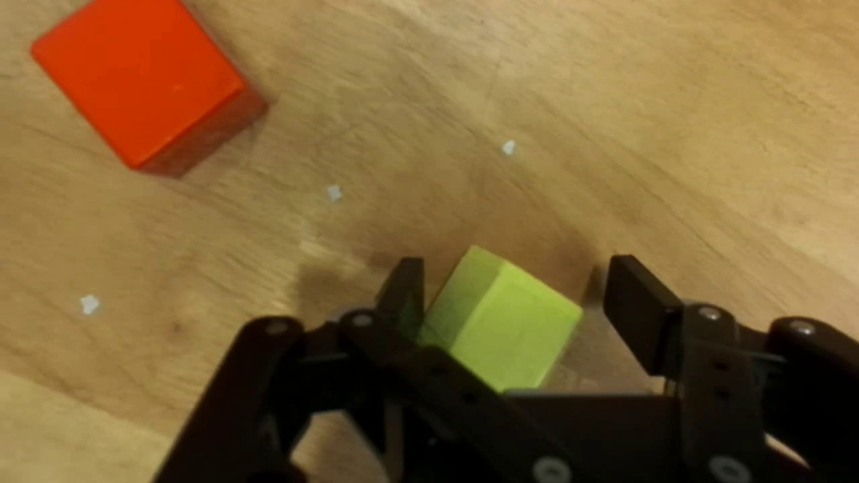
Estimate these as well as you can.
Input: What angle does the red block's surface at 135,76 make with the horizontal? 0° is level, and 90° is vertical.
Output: 1 deg.
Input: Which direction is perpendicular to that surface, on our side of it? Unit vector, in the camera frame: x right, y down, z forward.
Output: x=0.13, y=0.05, z=-0.99
